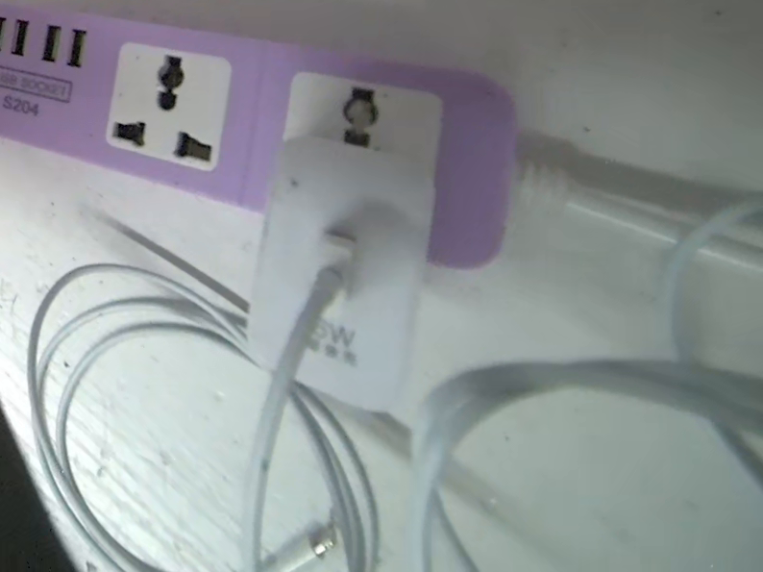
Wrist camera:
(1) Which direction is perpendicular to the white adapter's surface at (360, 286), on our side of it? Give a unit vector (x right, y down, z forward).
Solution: (-0.04, 0.14, -0.99)
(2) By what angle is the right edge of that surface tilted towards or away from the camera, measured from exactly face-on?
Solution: 3 degrees towards
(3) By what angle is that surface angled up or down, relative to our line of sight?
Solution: 8 degrees down
